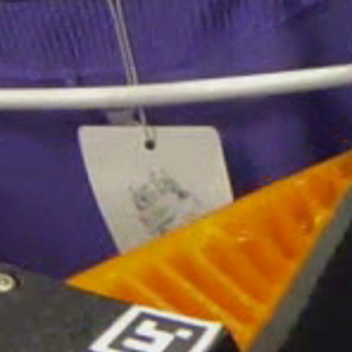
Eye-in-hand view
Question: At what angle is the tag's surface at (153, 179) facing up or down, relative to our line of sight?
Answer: Down by 20 degrees

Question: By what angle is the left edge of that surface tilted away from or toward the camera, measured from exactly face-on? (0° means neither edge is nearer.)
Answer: Away by 15 degrees

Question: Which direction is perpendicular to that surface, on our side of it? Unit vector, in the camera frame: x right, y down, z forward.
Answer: [-0.22, 0.33, -0.92]

